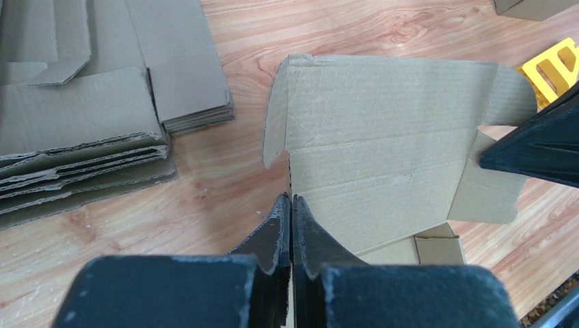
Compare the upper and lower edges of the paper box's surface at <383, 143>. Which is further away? lower
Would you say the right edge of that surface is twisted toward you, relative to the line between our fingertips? no
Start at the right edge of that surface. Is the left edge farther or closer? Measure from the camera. closer
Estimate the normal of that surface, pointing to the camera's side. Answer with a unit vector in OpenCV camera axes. (0.43, 0.41, -0.80)
